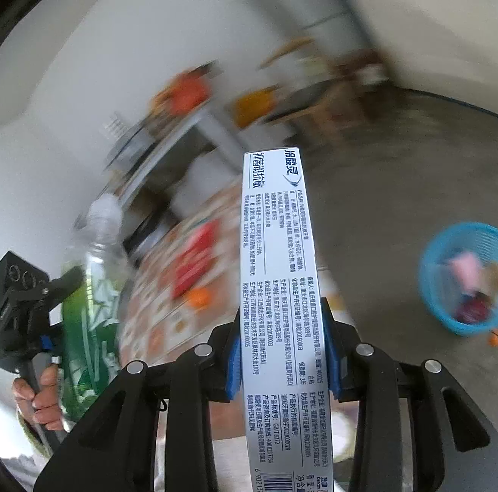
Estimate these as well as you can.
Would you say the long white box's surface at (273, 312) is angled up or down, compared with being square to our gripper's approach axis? up
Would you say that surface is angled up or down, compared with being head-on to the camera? up
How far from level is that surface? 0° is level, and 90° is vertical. 33°
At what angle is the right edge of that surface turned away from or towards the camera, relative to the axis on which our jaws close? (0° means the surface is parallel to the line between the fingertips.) 5° towards the camera
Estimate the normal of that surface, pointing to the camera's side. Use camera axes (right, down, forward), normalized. (-0.21, -0.46, -0.86)
